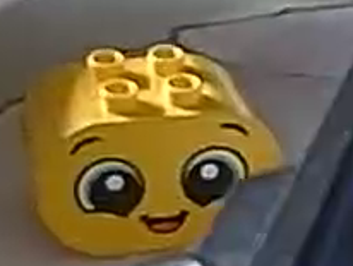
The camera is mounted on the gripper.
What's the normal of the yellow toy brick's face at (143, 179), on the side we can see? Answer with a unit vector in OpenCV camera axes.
[0.26, 0.45, -0.85]
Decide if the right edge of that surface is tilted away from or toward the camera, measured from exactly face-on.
away
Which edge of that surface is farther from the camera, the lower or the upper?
lower
